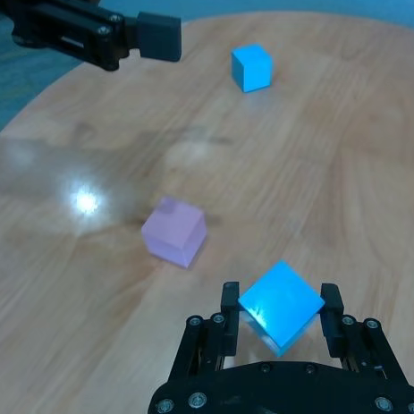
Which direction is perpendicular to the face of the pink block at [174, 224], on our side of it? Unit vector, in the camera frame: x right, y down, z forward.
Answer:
(-0.07, -0.55, -0.83)
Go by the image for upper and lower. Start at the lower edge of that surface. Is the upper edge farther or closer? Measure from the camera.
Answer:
Farther.
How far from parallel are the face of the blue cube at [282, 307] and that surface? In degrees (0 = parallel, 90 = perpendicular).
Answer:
6 degrees.
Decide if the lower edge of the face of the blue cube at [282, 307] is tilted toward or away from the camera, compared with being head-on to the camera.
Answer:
Toward.
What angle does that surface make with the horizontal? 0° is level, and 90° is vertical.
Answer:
7 degrees.
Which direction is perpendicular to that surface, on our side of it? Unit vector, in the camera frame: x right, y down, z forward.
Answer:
(-0.16, -0.50, -0.85)
